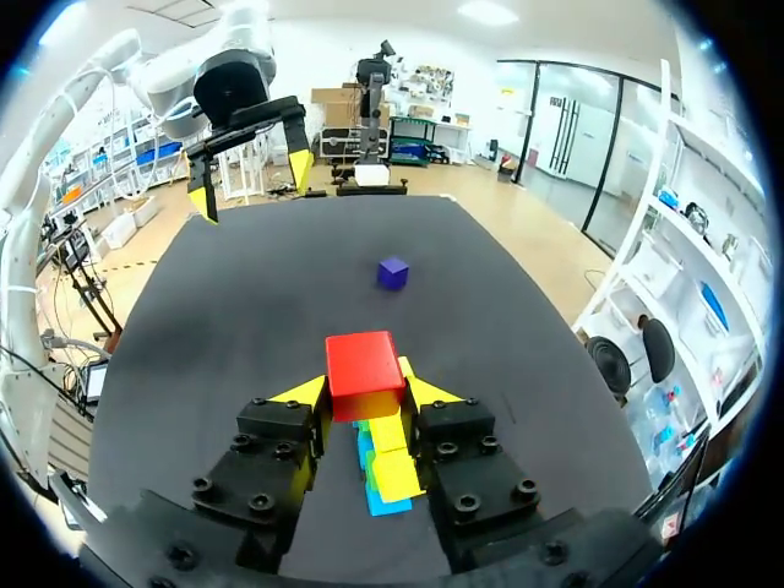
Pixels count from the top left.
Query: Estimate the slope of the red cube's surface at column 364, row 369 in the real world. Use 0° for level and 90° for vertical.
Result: 3 degrees
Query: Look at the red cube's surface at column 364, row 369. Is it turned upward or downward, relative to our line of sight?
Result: Upward
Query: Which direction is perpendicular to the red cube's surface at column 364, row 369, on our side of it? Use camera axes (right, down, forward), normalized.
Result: x=0.08, y=-0.76, z=-0.65
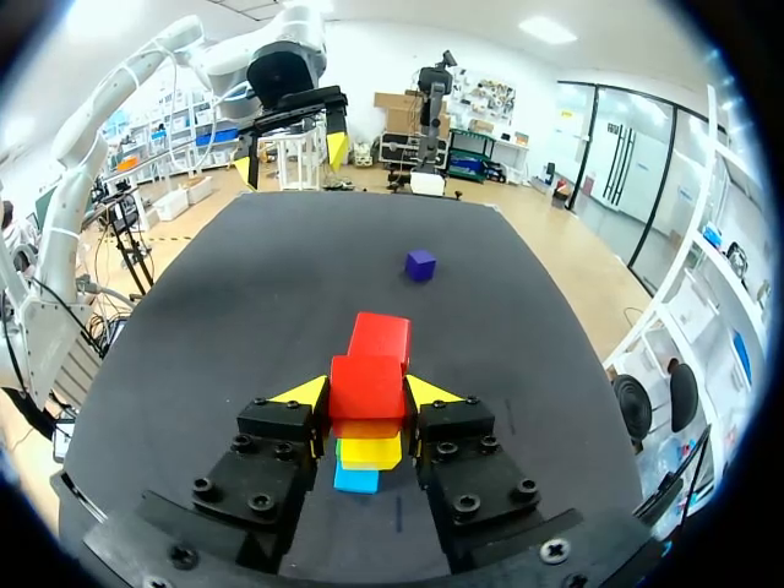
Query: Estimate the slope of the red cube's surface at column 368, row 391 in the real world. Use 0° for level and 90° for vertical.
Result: 6 degrees
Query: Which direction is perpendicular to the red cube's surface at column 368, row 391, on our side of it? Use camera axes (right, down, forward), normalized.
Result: x=0.08, y=-0.68, z=-0.73
